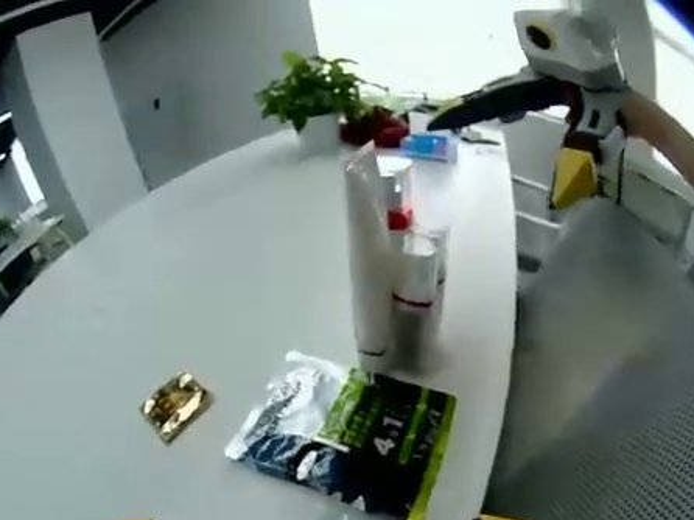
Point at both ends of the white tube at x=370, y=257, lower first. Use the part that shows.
x=373, y=372 and x=360, y=144
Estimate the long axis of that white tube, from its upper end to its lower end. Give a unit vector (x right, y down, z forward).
[0.08, 0.86, 0.50]
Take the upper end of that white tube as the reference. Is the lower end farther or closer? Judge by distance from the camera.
farther
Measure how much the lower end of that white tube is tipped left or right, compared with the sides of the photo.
right by 3 degrees
